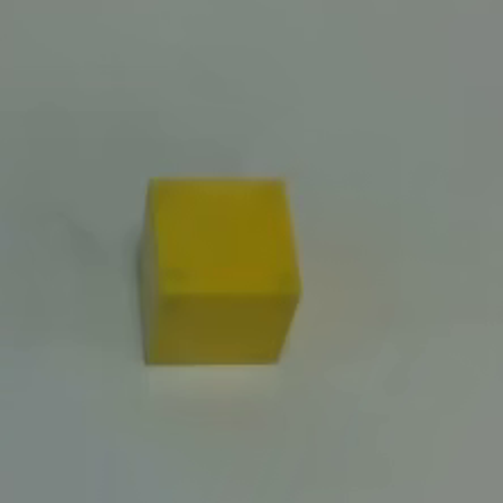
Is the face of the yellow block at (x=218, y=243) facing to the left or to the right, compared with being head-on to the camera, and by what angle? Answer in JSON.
{"direction": "right", "degrees": 7}
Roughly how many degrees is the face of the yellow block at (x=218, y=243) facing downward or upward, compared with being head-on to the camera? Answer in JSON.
{"direction": "up", "degrees": 33}
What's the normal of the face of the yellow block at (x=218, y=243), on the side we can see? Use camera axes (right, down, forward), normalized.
x=0.12, y=-0.54, z=-0.83
